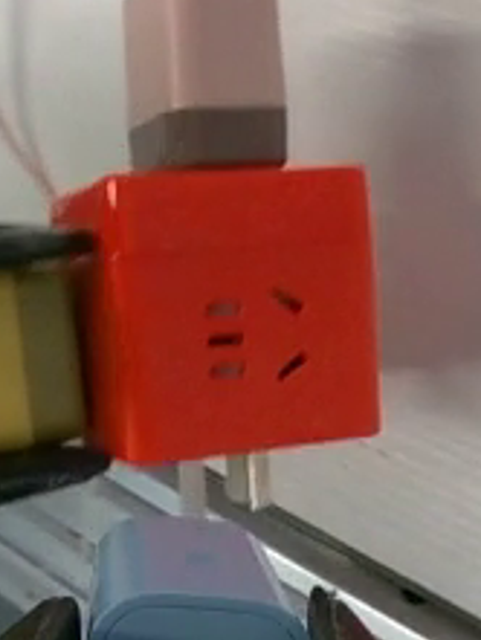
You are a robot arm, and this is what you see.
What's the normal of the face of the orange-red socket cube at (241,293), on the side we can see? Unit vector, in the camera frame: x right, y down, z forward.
x=0.33, y=0.04, z=-0.94
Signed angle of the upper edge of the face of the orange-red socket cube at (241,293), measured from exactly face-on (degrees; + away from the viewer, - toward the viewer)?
-1
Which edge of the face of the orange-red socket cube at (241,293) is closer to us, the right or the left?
Left
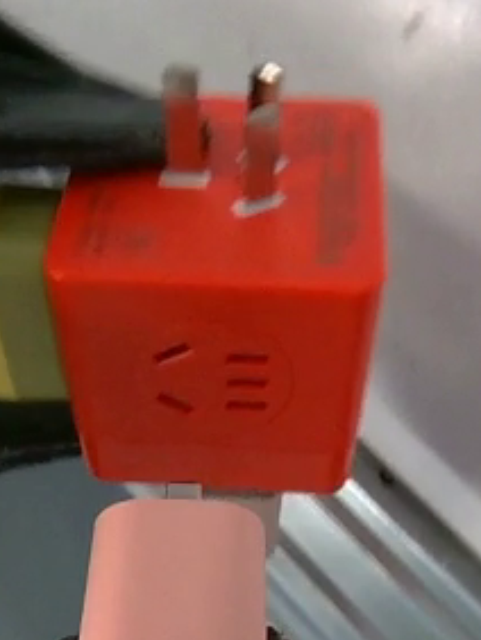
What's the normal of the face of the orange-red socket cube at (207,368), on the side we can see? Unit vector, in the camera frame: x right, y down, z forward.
x=-0.07, y=0.65, z=-0.76
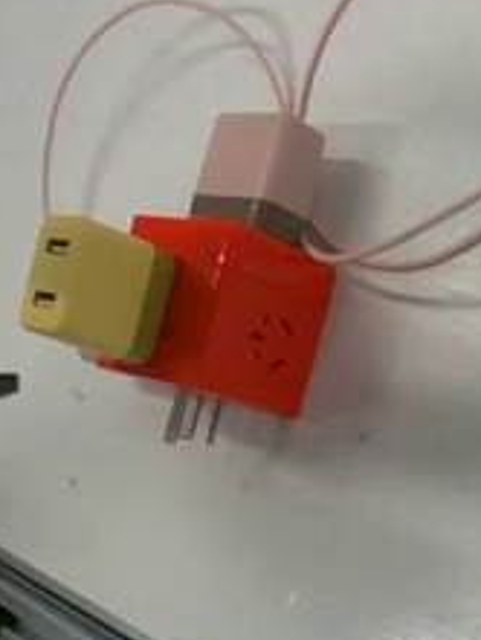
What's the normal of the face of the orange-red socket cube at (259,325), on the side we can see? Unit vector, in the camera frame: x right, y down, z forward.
x=0.69, y=0.10, z=-0.72
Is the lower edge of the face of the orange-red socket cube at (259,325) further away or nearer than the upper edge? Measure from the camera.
Further away
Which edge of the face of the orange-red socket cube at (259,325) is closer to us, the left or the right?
Left
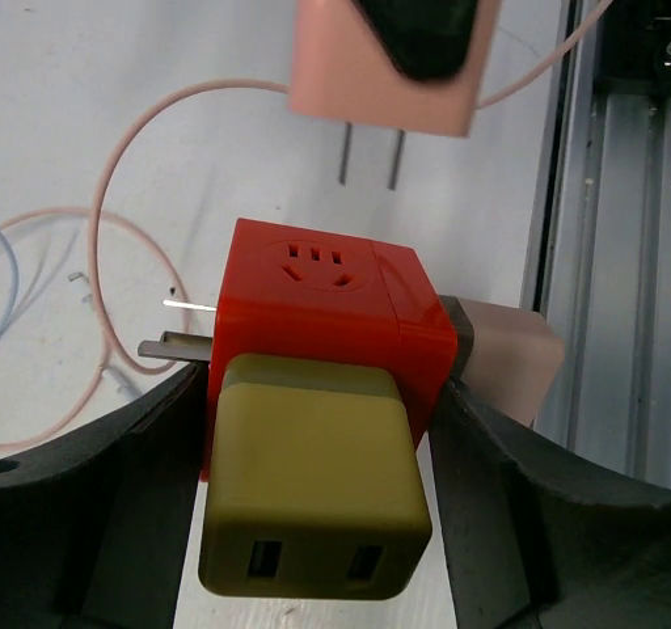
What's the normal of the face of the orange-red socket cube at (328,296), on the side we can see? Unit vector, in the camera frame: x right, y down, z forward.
x=0.20, y=-0.84, z=-0.50
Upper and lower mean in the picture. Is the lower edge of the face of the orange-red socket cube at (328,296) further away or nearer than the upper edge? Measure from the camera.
Nearer
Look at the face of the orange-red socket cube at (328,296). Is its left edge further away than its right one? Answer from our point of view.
No
